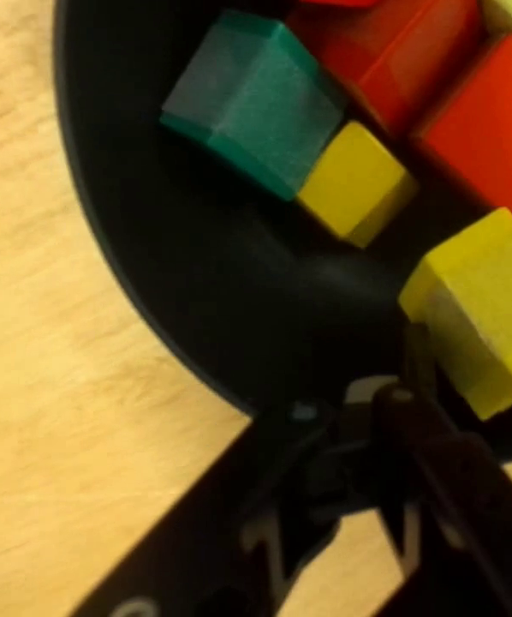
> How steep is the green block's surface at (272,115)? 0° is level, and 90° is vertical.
31°.
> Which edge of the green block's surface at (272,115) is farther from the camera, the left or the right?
The right edge.
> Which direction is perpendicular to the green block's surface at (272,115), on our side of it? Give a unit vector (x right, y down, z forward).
x=0.44, y=0.37, z=-0.82
